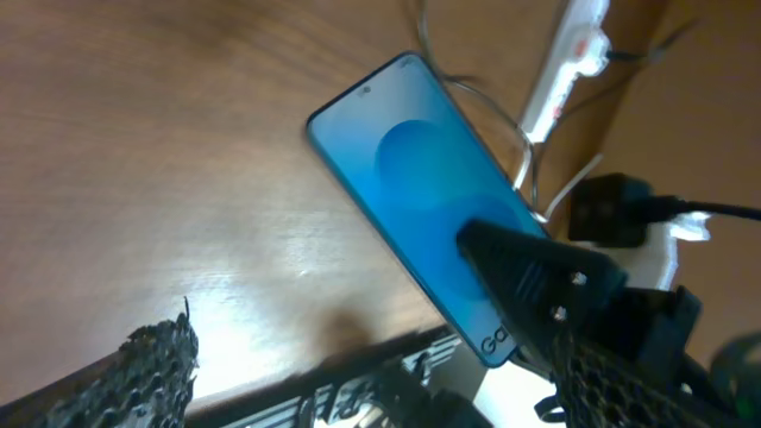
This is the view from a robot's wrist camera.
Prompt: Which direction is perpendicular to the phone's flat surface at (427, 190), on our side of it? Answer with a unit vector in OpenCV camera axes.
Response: x=0.27, y=0.00, z=-0.96

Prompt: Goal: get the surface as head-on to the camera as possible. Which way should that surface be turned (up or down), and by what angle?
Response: Turn it down by 3 degrees

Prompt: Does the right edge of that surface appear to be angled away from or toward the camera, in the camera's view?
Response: Away

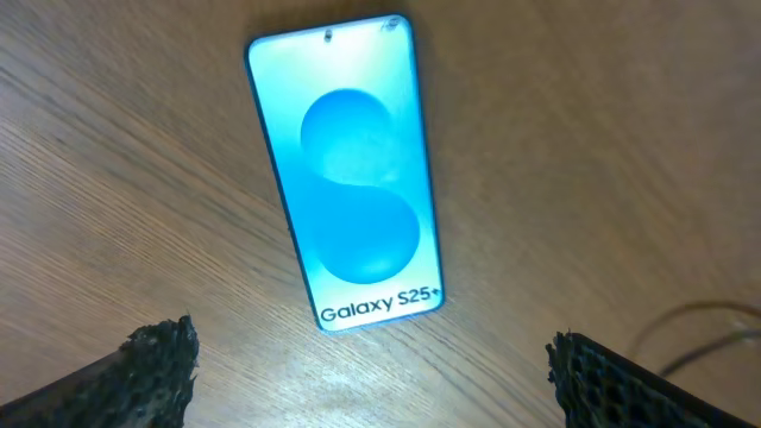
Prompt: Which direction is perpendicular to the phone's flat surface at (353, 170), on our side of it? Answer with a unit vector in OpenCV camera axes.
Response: x=0.12, y=0.34, z=-0.93

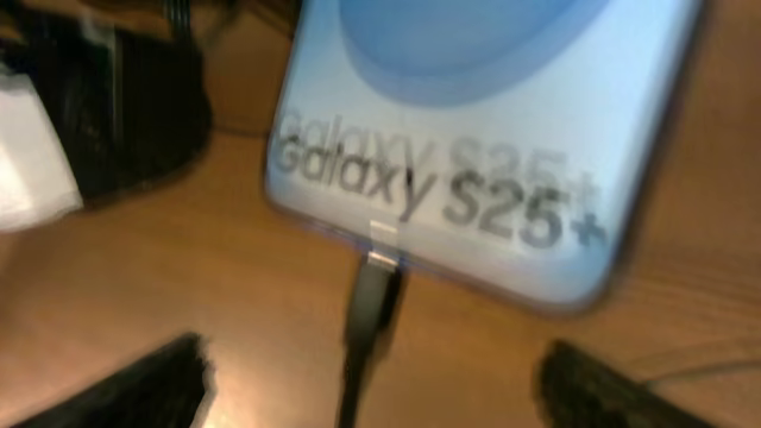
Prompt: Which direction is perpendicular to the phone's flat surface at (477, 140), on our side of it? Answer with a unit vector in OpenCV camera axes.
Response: x=-0.53, y=-0.11, z=-0.84

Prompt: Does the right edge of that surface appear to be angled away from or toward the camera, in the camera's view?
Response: Toward

